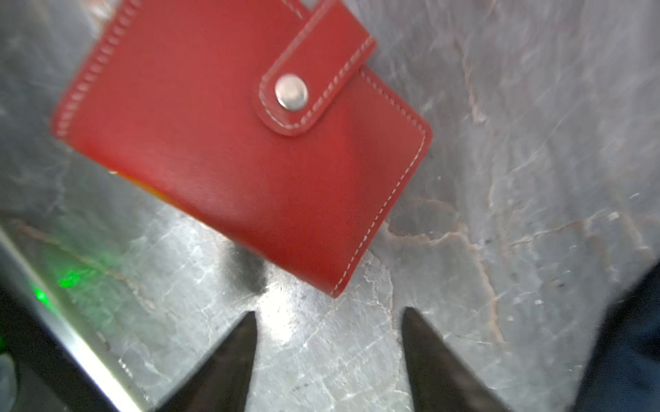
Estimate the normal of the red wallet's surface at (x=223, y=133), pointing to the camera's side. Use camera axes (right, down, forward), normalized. x=0.22, y=0.18, z=-0.96
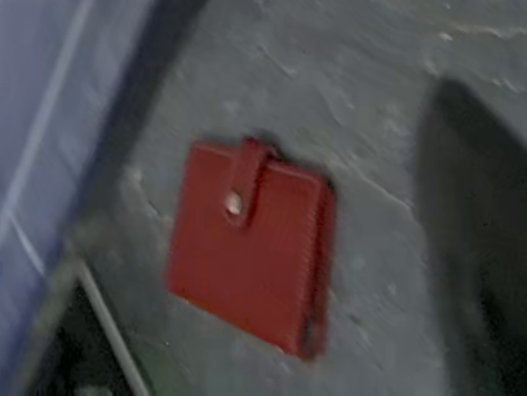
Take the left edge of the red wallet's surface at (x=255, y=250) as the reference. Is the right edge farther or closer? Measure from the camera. Closer.
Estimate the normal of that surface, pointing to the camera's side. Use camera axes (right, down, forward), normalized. x=-0.64, y=-0.13, z=-0.76
